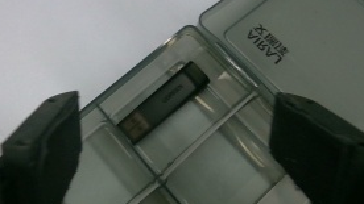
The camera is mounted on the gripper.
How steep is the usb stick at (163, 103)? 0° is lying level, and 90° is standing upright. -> 6 deg.
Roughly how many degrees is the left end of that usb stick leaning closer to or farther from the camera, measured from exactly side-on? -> Closer by 6 deg.
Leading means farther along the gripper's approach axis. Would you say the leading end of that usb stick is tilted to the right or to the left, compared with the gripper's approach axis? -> Right.
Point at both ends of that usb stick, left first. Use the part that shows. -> (125, 135) and (202, 70)
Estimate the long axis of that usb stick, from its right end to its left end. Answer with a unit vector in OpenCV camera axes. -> x=-0.75, y=0.64, z=-0.16
